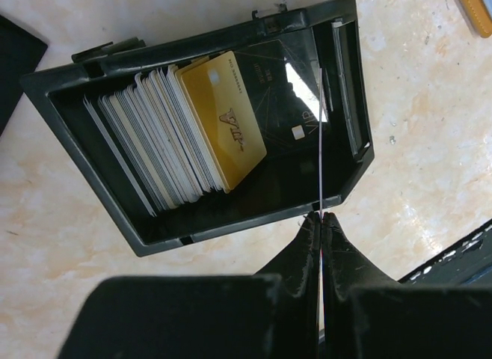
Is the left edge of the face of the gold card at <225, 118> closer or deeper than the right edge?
closer

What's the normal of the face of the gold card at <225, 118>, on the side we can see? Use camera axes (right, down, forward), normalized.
x=0.80, y=0.06, z=-0.60

